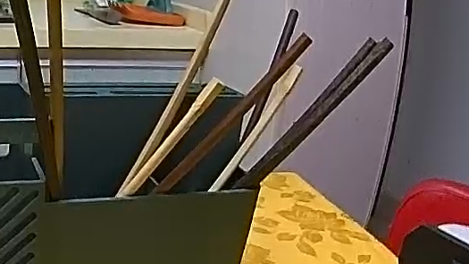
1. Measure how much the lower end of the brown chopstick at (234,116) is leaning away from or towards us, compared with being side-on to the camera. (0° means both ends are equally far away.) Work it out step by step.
Ends: lower (156,195); upper (307,35)
Axis, upper to lower (right, down, forward): [-0.72, 0.69, 0.09]
Result: away from us by 5°
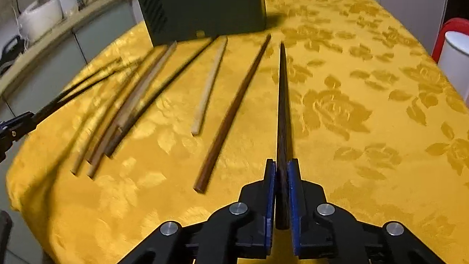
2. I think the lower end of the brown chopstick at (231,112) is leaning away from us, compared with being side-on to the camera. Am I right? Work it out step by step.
Ends: lower (197,192); upper (270,34)
Axis, upper to lower (right, down, forward): [-0.30, 0.73, -0.61]
Result: no
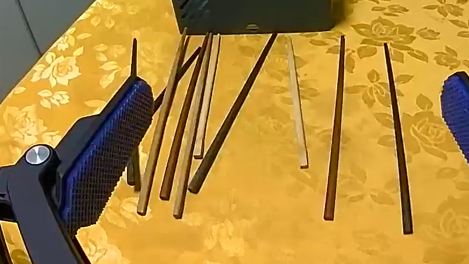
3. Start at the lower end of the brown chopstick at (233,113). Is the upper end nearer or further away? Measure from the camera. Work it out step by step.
Ends: upper (274,33); lower (191,192)
Axis, lower to upper (right, down, forward): [0.36, -0.73, 0.58]
Result: further away
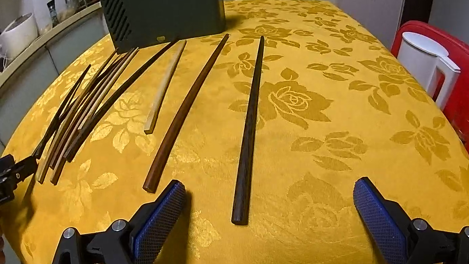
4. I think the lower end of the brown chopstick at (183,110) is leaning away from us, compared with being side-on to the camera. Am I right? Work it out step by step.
Ends: lower (147,191); upper (228,34)
Axis, upper to lower (right, down, forward): [-0.17, 0.72, -0.67]
Result: no
